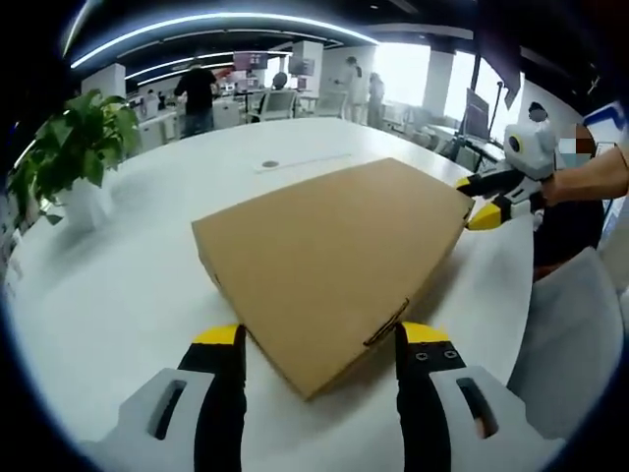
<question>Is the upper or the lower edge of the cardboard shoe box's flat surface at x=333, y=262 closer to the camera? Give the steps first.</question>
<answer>Normal (right, down, forward): x=0.07, y=-0.74, z=-0.67
Result: the lower edge</answer>
